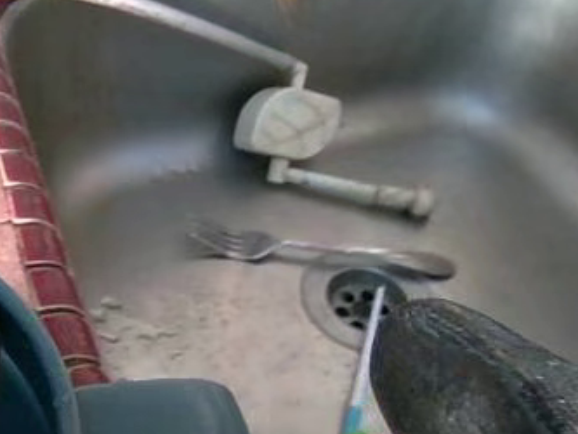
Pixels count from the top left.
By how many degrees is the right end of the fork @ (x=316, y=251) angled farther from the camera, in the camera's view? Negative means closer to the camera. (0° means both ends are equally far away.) 14
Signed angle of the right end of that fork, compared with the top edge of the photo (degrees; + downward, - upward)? 6
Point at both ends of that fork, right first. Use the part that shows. (x=456, y=265) and (x=187, y=238)
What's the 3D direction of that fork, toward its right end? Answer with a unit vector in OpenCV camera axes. [0.97, 0.11, 0.20]
